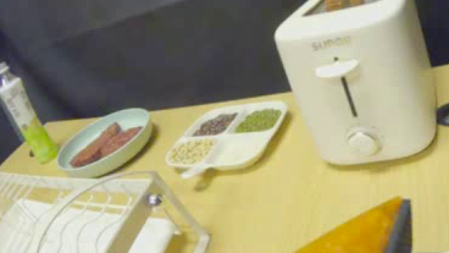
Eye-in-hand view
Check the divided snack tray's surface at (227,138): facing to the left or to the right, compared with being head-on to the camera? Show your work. Normal (right, down, forward): (-0.39, -0.82, -0.42)
Result: left
